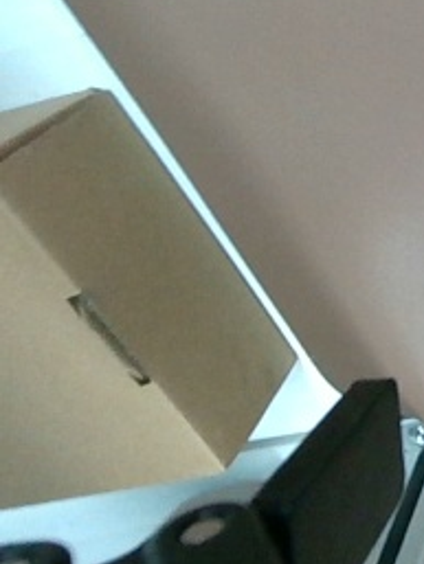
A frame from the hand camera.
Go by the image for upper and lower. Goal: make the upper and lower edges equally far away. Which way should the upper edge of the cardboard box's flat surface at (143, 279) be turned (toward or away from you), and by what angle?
Turn it toward me by 3°
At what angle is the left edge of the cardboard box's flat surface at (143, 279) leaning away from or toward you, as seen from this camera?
Toward me by 39°
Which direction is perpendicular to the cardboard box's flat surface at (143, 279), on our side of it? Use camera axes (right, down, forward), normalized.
x=0.68, y=-0.03, z=-0.74
